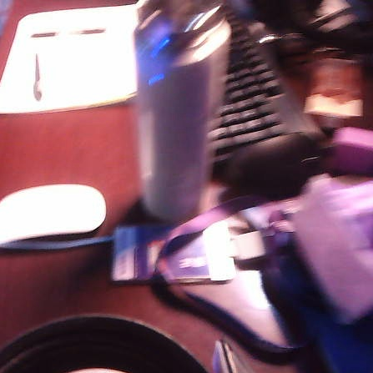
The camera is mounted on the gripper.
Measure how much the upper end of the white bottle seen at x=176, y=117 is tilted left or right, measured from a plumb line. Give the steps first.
Ends: upper x=182, y=0; lower x=170, y=221
Axis, lower to upper (right, down, forward): (0.06, -0.70, -0.71)
Up: (0.03, -0.68, -0.73)
Result: 2° right

